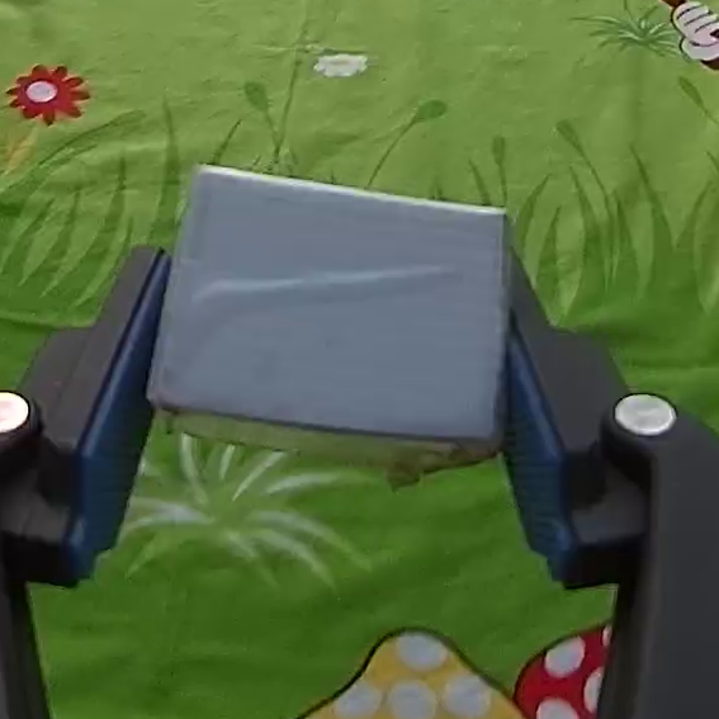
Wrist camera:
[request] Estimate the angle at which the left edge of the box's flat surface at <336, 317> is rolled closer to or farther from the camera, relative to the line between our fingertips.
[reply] Closer by 6°
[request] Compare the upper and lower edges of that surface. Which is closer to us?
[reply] Lower
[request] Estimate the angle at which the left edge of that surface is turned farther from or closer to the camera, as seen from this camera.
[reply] Closer by 7°
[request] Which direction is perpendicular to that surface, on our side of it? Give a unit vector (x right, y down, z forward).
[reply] (0.14, -0.17, -0.98)
